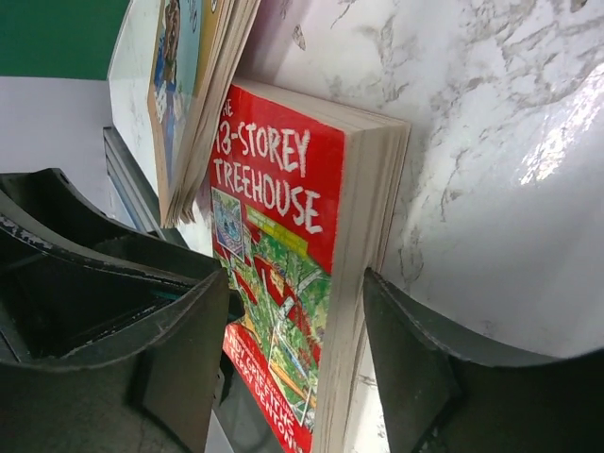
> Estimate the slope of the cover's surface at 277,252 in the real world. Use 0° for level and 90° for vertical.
5 deg.
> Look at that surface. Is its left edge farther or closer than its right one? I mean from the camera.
Farther.
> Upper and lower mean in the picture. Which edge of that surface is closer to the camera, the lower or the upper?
The upper edge.
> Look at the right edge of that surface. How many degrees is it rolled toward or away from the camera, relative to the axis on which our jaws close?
58 deg toward the camera.
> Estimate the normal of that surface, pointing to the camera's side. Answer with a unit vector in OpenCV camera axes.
(-0.84, 0.20, -0.50)
